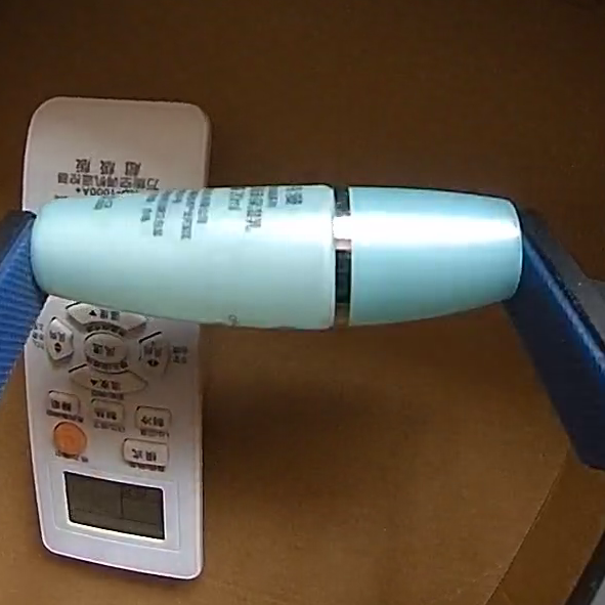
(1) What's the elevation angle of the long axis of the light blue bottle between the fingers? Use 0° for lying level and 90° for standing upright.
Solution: 1 degree
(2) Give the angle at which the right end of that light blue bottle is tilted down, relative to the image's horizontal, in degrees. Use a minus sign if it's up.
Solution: 1
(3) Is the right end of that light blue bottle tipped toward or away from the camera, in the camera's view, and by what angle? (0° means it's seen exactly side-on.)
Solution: 4 degrees toward the camera
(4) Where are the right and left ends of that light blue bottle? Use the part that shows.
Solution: [524, 251] and [30, 246]
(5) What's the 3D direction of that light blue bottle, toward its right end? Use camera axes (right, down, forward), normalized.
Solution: [1.00, 0.01, -0.01]
